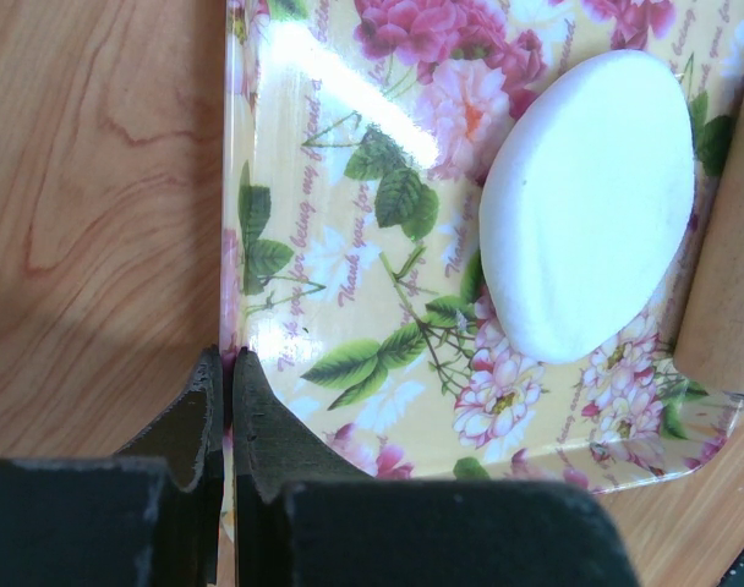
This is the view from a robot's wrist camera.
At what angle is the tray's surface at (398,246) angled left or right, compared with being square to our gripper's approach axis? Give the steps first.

Normal (right, down, forward): x=0.49, y=0.30, z=-0.82
Fingers: x=-0.16, y=-0.77, z=0.62
Result: 18° right

